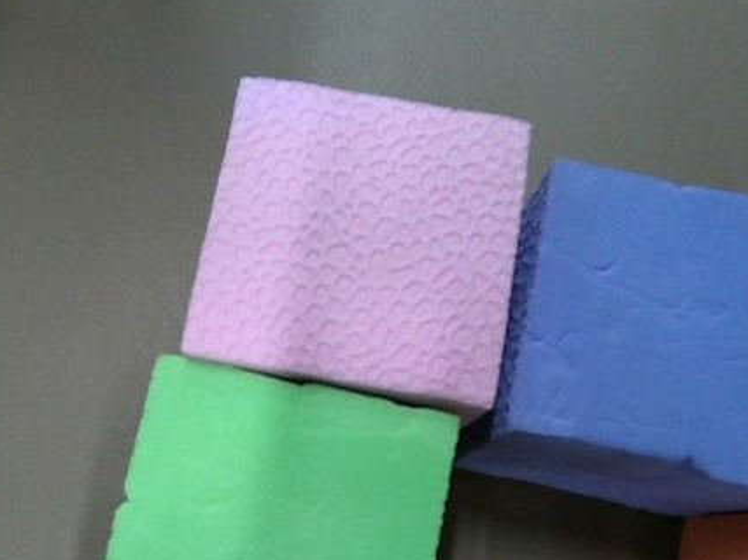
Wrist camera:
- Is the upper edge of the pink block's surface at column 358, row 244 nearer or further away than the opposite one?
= Further away.
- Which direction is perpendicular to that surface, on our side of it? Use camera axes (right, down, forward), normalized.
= x=0.07, y=-0.36, z=-0.93
